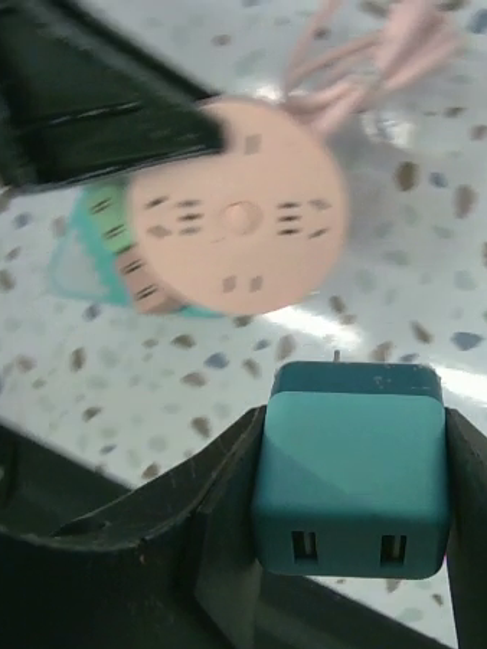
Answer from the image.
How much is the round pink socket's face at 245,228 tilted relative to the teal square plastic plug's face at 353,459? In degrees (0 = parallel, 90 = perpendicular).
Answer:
66 degrees
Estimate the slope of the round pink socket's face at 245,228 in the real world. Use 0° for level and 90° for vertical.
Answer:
32 degrees
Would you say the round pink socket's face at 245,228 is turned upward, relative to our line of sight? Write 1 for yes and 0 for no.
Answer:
0
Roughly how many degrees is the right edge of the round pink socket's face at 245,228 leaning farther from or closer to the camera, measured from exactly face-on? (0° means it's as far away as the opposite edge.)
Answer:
2 degrees closer to the camera
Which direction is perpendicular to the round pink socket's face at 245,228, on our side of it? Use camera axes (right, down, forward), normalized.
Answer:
(-0.03, 0.40, -0.91)
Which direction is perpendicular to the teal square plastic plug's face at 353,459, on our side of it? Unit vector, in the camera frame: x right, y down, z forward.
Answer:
(-0.15, -0.66, -0.73)
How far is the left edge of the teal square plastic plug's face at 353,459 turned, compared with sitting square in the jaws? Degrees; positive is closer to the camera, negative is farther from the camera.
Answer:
1
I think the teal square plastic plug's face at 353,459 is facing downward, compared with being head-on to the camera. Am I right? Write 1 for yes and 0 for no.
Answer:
0
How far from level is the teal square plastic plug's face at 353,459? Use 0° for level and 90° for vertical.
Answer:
52 degrees
